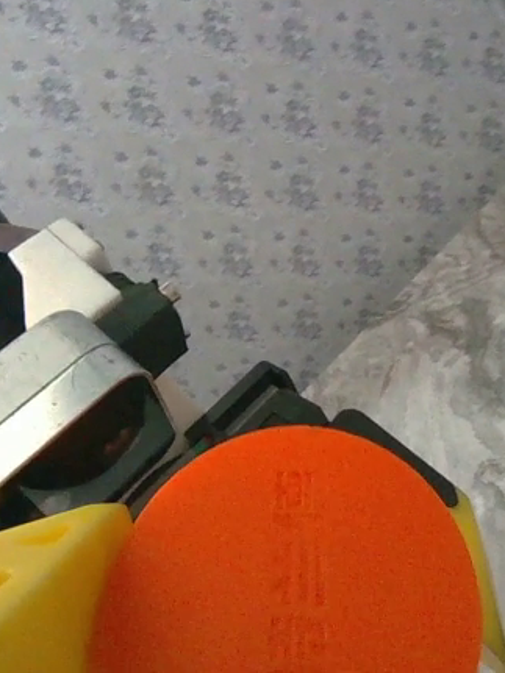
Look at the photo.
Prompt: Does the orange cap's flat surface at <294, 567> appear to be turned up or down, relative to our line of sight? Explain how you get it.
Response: Normal (right, down, forward): x=-0.14, y=-0.48, z=-0.86
Result: up

